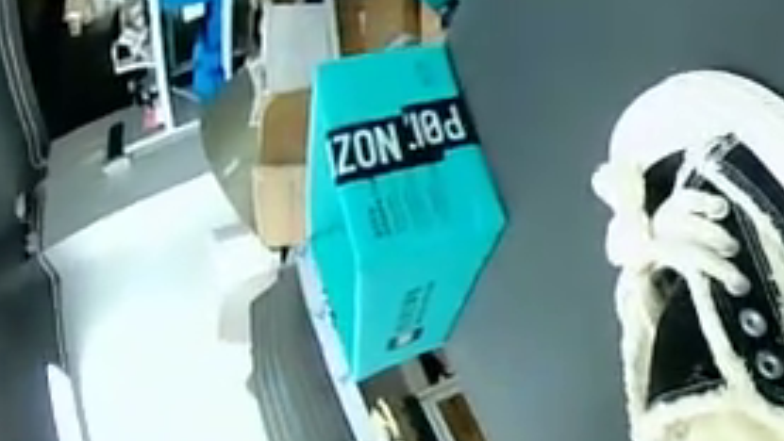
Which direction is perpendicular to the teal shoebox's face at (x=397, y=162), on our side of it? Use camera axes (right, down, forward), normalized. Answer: (0.12, -0.48, -0.87)
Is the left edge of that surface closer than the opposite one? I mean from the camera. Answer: Yes.
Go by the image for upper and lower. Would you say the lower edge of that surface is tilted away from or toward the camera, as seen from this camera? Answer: Toward.
